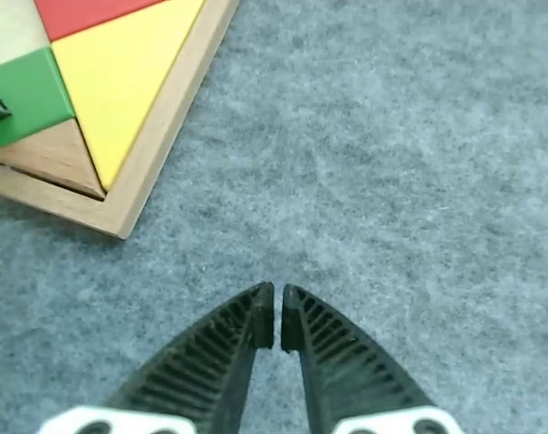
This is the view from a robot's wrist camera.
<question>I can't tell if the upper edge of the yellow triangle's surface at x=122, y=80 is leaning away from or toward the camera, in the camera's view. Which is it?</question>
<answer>Away</answer>
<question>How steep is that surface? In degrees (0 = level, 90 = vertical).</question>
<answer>2 degrees</answer>
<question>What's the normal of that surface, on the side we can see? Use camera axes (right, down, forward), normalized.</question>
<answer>(-0.04, -0.27, -0.96)</answer>
